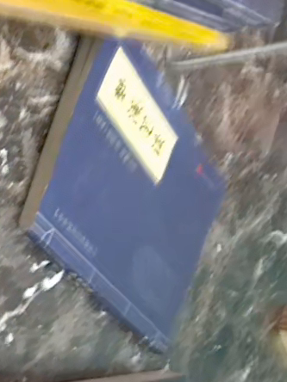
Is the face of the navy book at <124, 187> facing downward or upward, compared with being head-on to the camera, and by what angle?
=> 7 degrees down
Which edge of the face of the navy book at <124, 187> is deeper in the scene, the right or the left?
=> right
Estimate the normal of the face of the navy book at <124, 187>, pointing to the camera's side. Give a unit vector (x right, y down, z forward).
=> (0.89, 0.06, -0.46)
